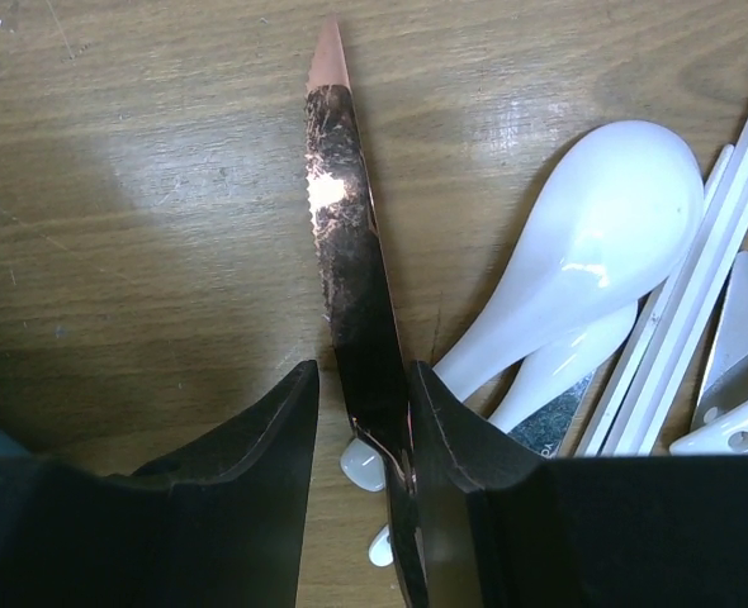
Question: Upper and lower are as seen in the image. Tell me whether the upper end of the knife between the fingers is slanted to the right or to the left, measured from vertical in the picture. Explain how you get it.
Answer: Ends: upper (307, 21); lower (418, 607)
Result: left

